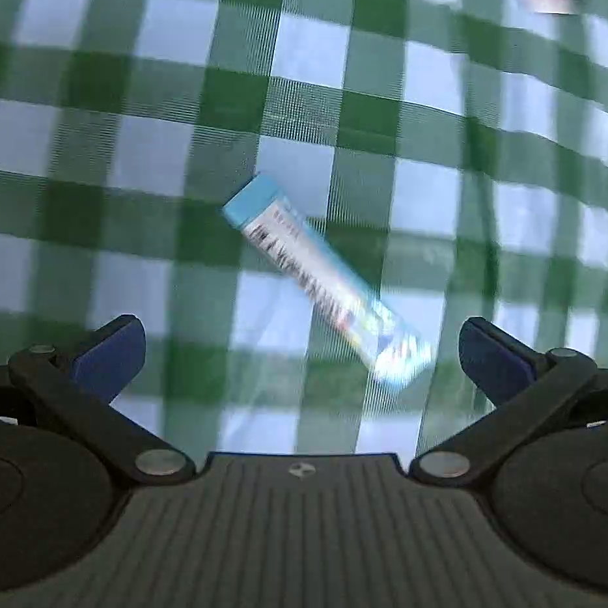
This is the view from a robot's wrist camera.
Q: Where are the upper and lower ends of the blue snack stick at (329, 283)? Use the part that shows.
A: (242, 188) and (416, 377)
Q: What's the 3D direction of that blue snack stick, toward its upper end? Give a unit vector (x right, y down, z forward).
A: x=-0.67, y=-0.71, z=-0.22
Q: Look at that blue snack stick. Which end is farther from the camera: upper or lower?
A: Lower
